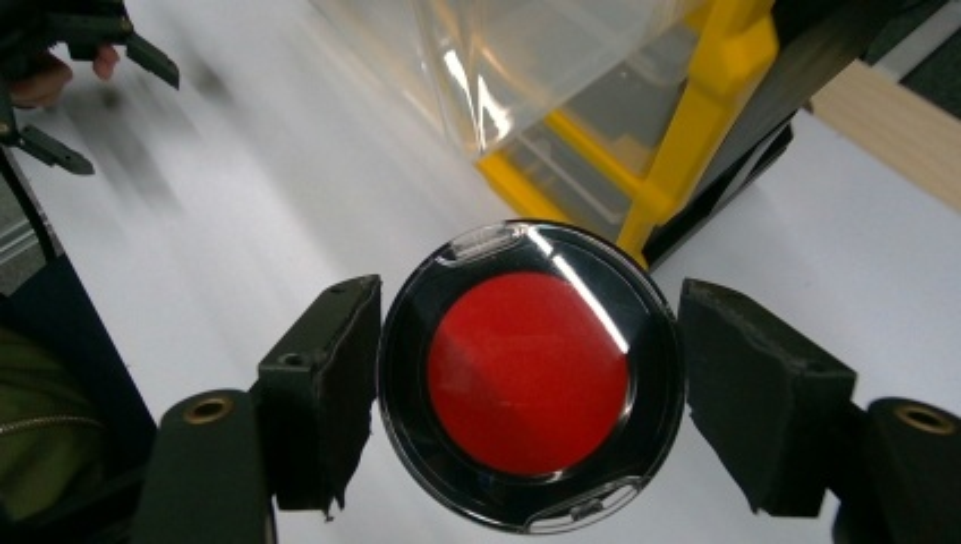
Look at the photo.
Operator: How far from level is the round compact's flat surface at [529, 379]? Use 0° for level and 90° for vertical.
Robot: 12°.
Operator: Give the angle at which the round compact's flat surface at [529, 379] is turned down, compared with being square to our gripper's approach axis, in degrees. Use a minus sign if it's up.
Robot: -29
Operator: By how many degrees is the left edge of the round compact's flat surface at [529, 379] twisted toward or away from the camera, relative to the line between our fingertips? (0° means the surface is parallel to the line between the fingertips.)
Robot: 0°.
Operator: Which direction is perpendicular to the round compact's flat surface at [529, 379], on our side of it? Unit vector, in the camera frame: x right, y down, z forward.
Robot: x=0.01, y=-0.19, z=-0.98
